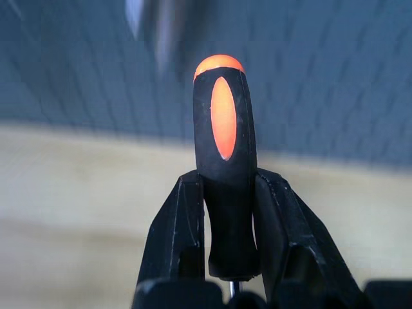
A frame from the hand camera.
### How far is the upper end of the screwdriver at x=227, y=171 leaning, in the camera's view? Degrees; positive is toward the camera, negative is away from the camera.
-2

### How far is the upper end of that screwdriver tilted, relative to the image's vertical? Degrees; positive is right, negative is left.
-5

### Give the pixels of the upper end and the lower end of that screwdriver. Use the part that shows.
x=217, y=54 and x=238, y=295

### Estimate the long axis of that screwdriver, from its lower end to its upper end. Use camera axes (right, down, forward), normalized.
[-0.08, -0.99, 0.11]

